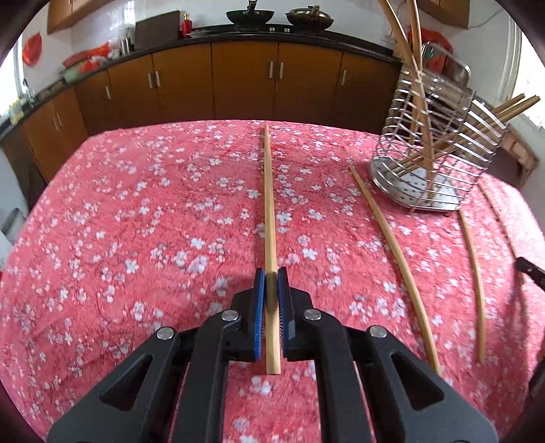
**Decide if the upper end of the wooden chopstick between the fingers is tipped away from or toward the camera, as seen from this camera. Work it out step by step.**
Ends: upper (267, 123); lower (274, 374)
Axis, lower to upper (right, down, forward): [-0.03, -0.78, 0.62]
Result: Away

